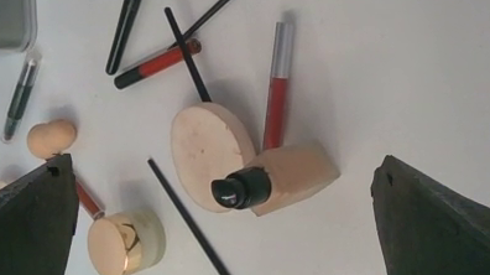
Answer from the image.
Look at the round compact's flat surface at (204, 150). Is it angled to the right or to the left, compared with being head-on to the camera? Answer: Left
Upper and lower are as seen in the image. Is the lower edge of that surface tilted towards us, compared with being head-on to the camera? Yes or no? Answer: No
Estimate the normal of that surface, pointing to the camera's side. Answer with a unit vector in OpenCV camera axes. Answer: [-0.68, 0.27, -0.68]
